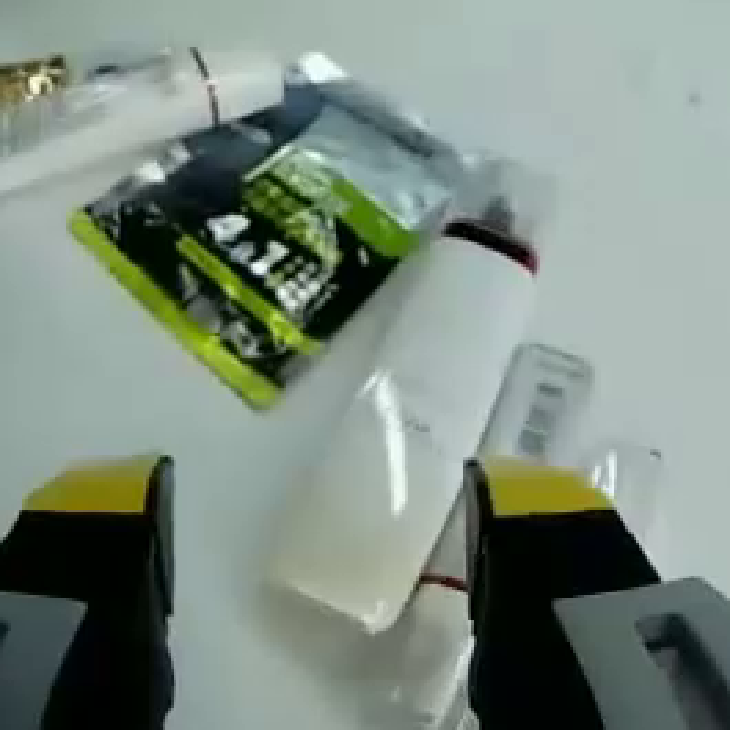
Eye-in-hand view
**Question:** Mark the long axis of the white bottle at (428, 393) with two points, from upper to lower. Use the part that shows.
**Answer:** (518, 167) and (319, 610)

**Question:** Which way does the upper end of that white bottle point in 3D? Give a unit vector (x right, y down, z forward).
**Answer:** (0.41, -0.79, 0.45)

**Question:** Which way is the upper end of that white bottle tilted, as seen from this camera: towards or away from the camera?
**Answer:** Away.

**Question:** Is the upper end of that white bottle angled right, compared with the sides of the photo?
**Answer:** Yes.

